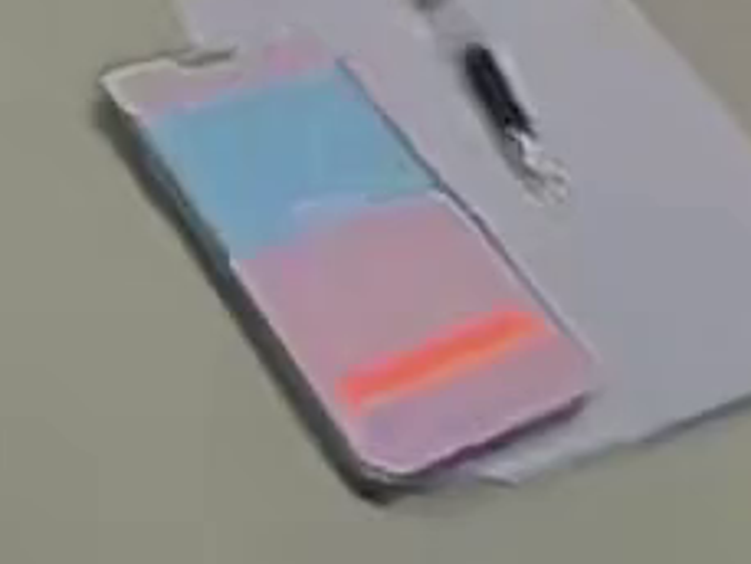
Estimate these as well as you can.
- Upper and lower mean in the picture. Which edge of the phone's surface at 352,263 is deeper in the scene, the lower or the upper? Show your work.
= Normal (right, down, forward): [0.29, -0.70, -0.66]
Result: The upper edge
